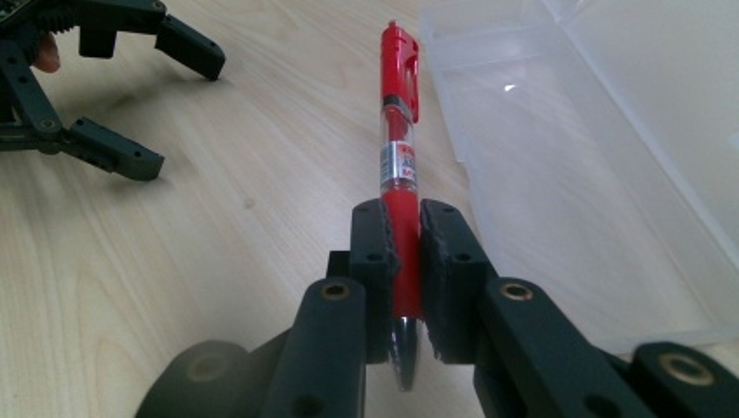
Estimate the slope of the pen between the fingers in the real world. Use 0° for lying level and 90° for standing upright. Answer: 10°
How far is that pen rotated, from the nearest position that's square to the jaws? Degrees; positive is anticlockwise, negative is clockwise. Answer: 0
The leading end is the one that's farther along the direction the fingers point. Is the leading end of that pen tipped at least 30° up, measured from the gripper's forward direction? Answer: yes
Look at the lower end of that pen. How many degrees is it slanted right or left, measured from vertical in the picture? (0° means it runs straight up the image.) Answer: right by 3°
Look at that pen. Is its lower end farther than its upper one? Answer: no
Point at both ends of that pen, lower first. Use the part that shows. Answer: (412, 389) and (394, 21)
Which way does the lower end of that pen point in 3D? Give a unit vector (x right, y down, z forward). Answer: [0.00, 0.90, -0.43]
